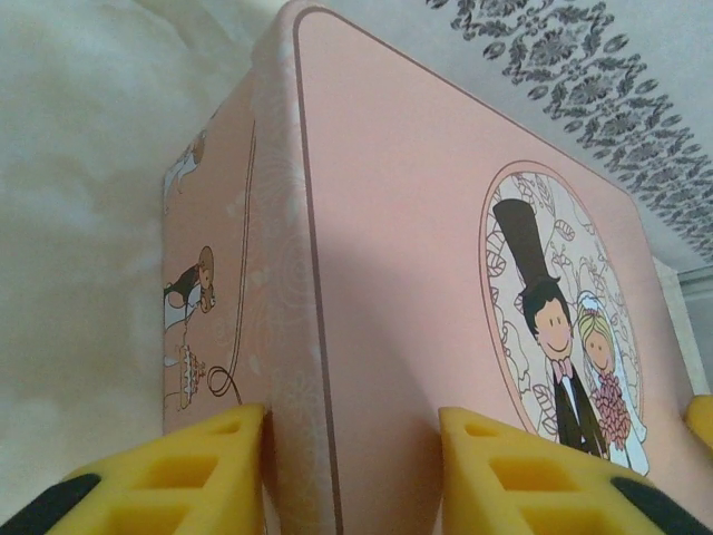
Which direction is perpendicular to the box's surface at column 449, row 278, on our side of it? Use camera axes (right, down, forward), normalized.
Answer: x=0.65, y=-0.27, z=-0.71
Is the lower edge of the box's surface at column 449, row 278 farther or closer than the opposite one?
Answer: Closer
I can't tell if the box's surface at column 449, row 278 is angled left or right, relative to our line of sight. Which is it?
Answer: Right
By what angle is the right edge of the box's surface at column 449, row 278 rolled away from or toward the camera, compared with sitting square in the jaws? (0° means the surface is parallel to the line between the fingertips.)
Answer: Away by 40 degrees
